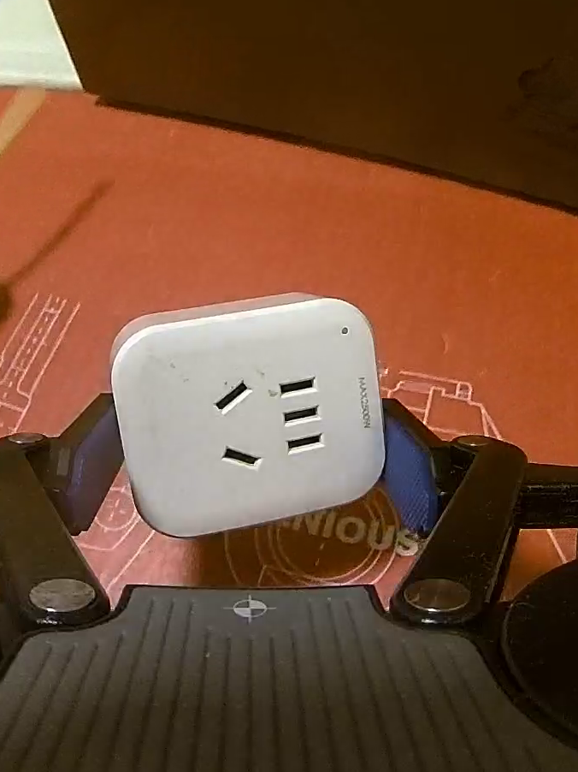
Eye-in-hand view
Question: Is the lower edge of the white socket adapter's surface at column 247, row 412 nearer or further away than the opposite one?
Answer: further away

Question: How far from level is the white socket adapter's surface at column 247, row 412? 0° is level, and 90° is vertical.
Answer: 43 degrees

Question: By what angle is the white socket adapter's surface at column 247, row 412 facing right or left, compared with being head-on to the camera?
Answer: 11 degrees right

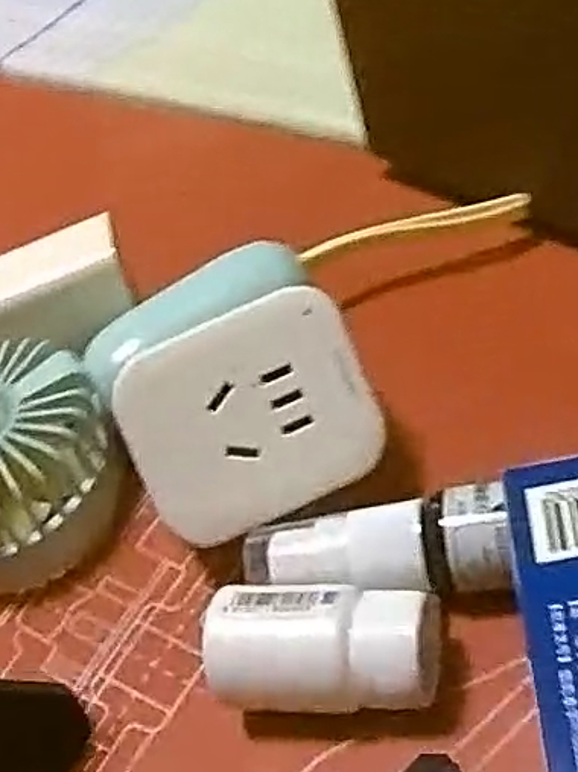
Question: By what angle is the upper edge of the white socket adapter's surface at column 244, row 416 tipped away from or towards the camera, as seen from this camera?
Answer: 4 degrees towards the camera

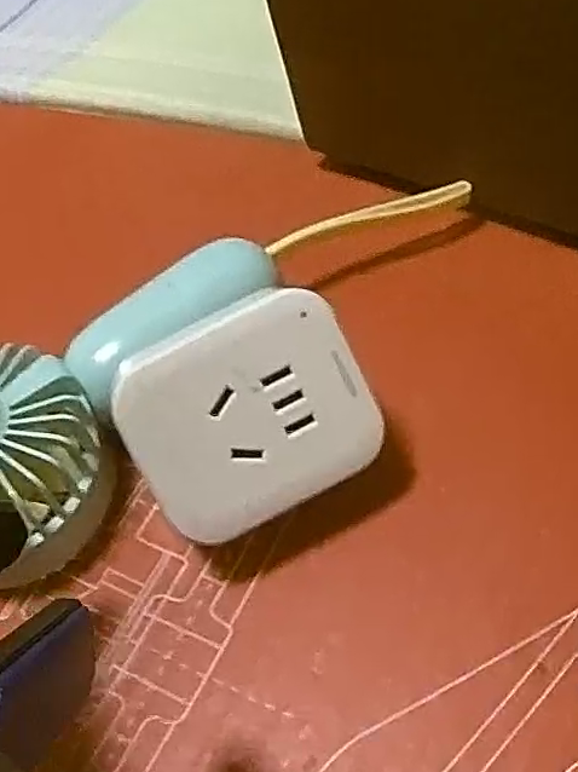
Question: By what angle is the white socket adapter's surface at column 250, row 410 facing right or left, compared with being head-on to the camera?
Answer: 8 degrees right

